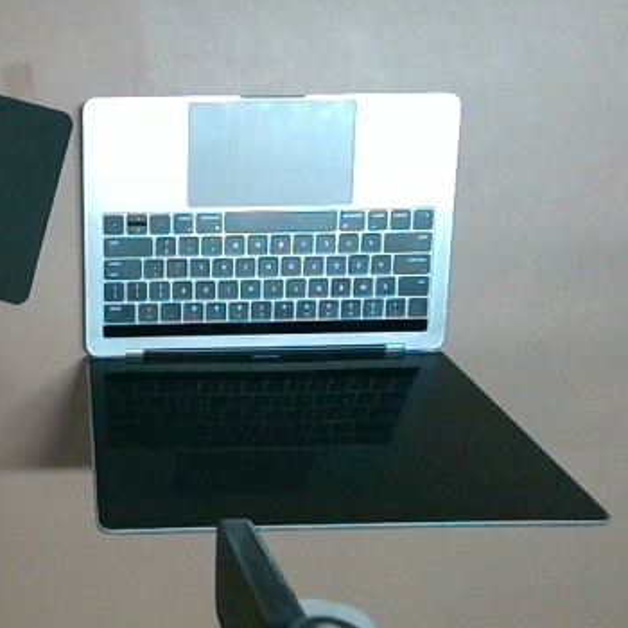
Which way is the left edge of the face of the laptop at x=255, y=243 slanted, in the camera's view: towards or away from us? Towards us.
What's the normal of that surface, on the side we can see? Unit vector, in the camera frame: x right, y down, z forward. x=0.34, y=0.21, z=-0.92
